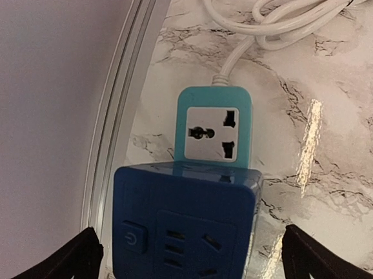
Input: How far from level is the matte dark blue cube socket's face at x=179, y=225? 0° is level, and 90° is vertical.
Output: 1°
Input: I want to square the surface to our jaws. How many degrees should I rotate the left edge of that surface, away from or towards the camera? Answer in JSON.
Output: {"turn": "towards", "degrees": 18}
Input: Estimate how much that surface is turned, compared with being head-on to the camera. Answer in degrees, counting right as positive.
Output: -22
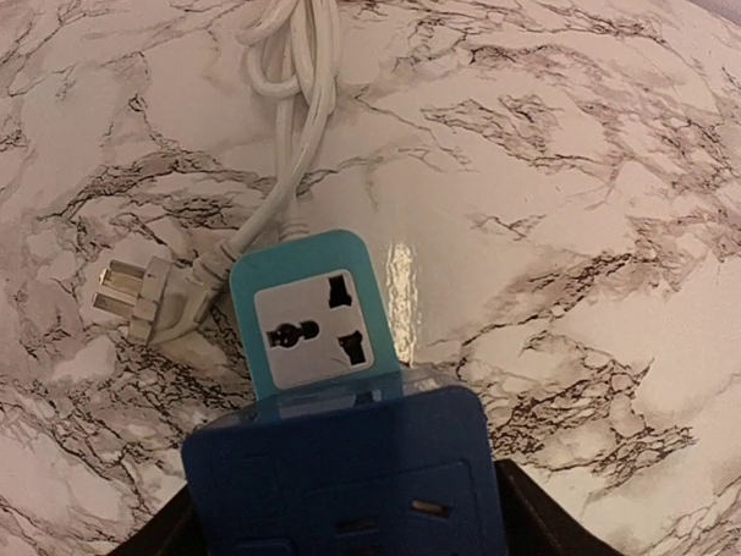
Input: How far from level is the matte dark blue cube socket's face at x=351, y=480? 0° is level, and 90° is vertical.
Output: 2°
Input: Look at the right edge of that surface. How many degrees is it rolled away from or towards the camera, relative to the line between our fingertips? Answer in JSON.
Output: {"direction": "none", "degrees": 0}
